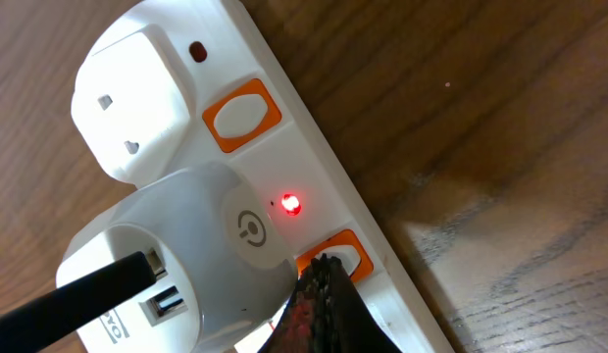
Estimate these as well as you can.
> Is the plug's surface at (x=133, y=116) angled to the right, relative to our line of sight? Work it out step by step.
Normal (right, down, forward): (-0.35, 0.23, -0.91)
Result: No.
